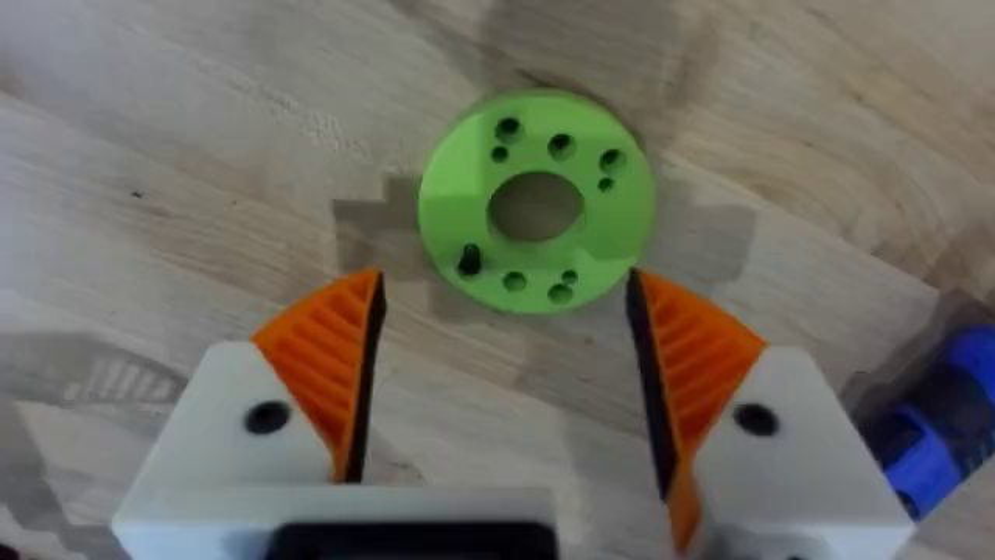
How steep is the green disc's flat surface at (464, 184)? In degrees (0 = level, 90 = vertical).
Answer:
1 degree
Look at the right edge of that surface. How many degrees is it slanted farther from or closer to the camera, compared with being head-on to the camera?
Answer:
4 degrees closer
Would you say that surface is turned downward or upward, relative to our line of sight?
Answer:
Down
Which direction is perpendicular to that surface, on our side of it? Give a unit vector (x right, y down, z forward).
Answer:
x=-0.01, y=0.50, z=-0.87
